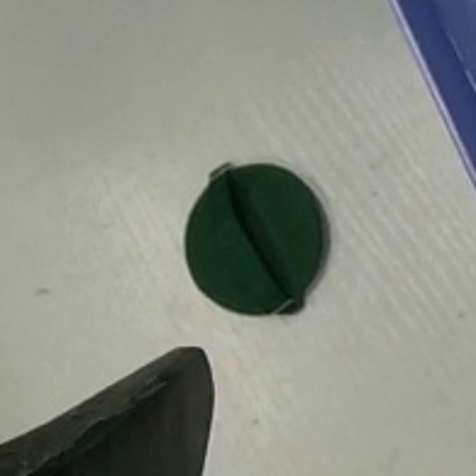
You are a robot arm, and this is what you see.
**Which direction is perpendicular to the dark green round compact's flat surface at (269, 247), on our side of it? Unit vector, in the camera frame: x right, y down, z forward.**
[-0.46, -0.12, -0.88]

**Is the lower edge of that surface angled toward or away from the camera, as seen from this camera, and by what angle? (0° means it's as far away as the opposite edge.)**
toward by 7 degrees

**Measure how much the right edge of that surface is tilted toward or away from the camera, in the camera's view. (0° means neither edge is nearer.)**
toward by 26 degrees

